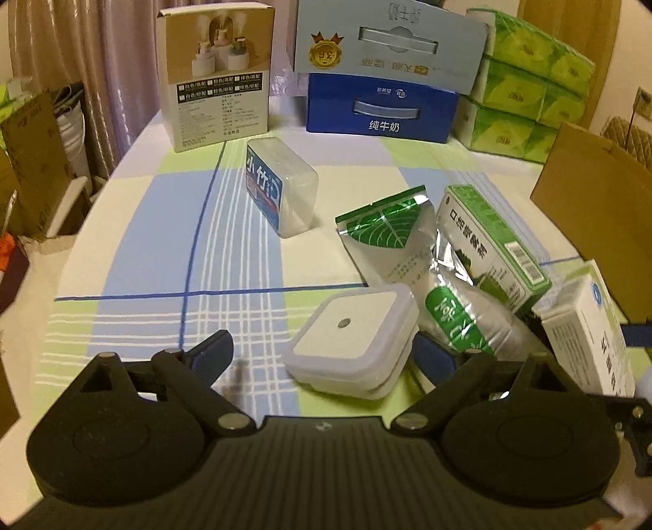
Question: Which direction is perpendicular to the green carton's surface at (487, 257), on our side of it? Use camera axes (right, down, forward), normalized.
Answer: [-0.95, 0.17, -0.28]

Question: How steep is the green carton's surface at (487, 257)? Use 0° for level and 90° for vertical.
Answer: 90 deg.

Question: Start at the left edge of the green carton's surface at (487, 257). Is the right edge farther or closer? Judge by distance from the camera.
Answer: Closer.

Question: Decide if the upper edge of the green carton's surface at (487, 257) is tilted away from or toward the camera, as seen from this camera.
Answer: Toward the camera.

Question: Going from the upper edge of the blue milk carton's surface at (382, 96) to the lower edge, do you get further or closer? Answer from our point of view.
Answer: Further.

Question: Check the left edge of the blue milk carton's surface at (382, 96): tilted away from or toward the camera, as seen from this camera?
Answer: Toward the camera.

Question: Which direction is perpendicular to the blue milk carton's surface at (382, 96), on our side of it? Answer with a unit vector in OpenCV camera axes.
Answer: [0.14, 0.71, -0.69]

